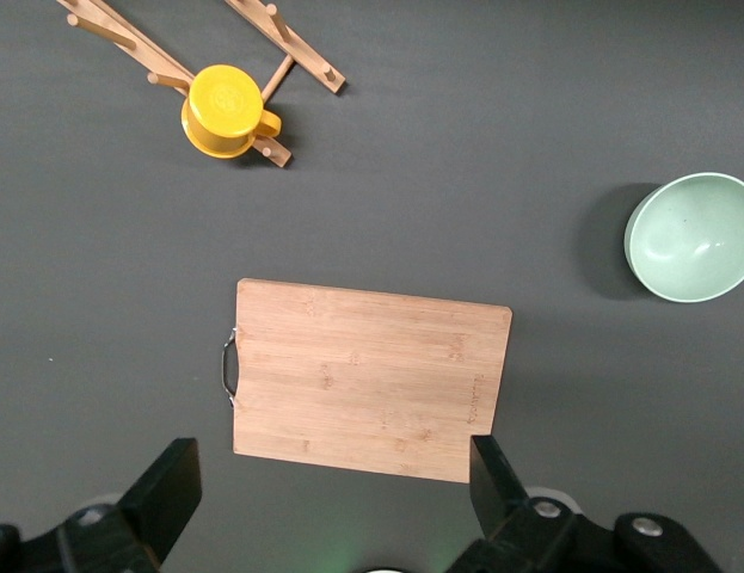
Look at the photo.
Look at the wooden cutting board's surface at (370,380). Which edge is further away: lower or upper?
lower
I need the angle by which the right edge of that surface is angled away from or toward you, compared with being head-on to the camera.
4° toward
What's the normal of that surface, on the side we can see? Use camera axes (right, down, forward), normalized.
(-0.05, 0.22, -0.97)
